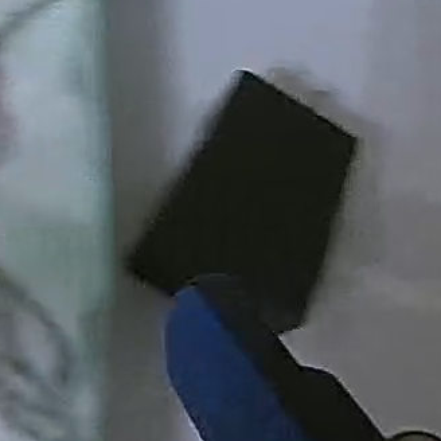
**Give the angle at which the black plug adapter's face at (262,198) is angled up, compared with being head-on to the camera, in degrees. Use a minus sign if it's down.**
24

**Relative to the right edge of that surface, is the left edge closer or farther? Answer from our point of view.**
closer

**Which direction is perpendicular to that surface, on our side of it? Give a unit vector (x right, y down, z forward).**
[0.37, -0.35, -0.86]

